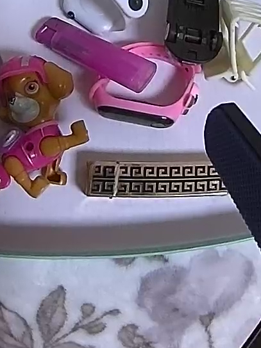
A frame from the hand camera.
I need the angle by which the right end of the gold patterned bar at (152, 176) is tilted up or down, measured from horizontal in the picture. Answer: 1° up
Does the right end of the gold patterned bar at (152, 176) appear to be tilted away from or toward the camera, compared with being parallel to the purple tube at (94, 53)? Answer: away from the camera
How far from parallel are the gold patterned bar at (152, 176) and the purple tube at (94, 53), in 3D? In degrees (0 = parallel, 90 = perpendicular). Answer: 41°
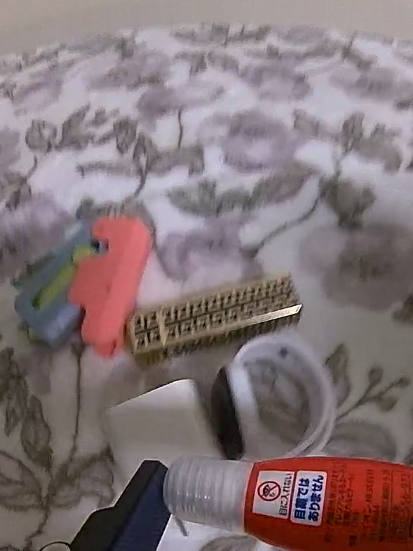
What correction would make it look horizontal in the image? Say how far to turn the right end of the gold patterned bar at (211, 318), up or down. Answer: turn it 17° down
